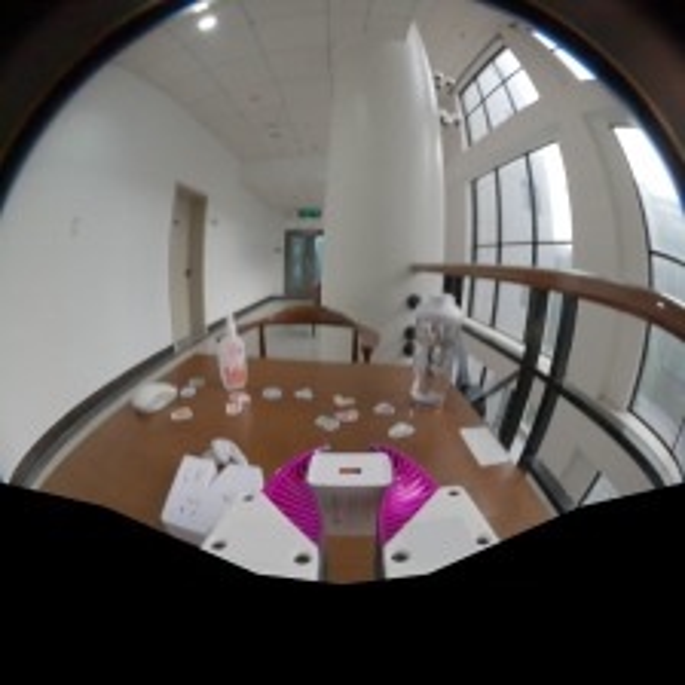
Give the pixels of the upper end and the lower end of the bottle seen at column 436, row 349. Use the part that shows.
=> column 441, row 293 and column 428, row 403
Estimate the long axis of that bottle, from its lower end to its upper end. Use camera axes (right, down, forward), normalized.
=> x=0.02, y=-0.96, z=-0.27
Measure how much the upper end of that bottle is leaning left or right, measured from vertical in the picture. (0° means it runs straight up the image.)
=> Right by 7°
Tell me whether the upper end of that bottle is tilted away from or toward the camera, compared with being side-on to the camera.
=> Toward the camera
